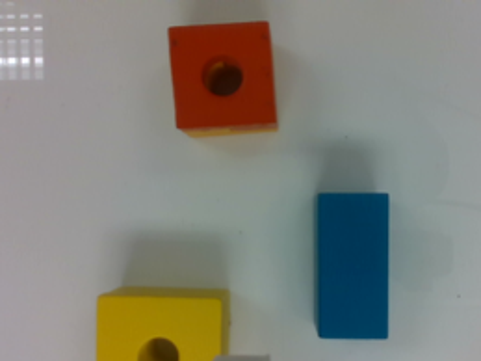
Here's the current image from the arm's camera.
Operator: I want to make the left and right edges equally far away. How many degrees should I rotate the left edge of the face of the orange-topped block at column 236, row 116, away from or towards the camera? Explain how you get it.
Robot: Normal (right, down, forward): [-0.11, -0.02, -0.99]
Result: turn it towards the camera by 6°
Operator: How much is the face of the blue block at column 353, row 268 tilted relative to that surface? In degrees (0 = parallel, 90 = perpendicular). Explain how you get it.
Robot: Normal (right, down, forward): [-0.11, -0.03, -0.99]
Other normal: [-0.11, -0.02, -0.99]
Result: 1°
